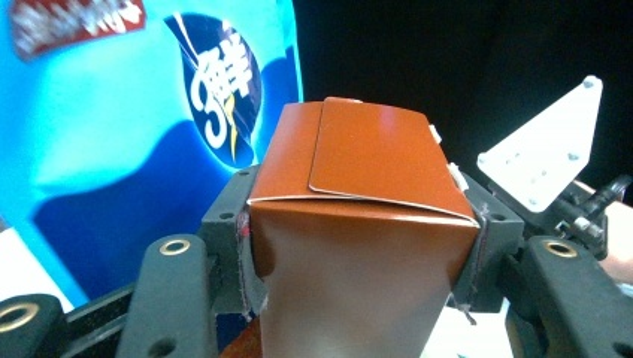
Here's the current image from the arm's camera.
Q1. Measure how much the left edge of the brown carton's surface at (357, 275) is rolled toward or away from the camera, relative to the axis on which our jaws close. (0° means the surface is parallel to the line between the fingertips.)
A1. Away from the camera by 3 degrees.

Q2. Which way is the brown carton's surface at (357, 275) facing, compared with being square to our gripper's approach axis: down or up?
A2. Down.

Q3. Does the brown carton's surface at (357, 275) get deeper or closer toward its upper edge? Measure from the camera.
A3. Closer.

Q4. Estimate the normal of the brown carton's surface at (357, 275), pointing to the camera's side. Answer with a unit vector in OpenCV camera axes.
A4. [-0.06, 0.52, -0.85]

